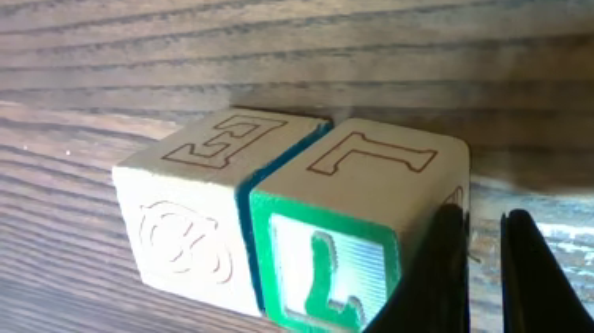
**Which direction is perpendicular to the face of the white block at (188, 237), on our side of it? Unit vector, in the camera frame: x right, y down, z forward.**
x=-0.60, y=0.43, z=-0.68

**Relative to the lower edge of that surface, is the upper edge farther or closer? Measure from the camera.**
closer

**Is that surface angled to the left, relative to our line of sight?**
yes

